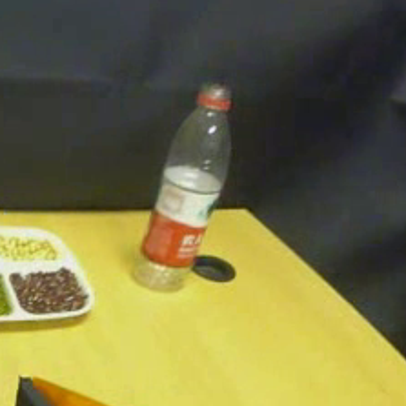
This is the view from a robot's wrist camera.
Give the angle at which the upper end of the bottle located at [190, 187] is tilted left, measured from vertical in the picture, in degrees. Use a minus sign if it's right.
-17
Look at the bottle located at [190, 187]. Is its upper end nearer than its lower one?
Yes
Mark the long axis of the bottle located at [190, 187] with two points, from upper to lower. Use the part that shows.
[216, 83] and [154, 289]
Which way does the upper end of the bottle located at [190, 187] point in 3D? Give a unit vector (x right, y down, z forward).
x=0.27, y=-0.93, z=-0.23
